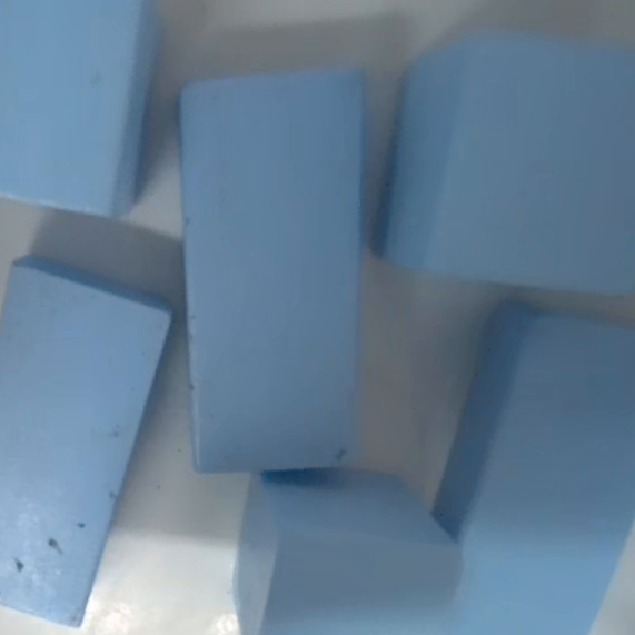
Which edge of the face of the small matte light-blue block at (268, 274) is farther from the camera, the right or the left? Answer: the right edge
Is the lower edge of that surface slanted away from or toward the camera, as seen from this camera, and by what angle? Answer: 6 deg away from the camera
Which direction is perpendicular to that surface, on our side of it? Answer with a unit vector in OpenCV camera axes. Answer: x=0.23, y=0.16, z=-0.96
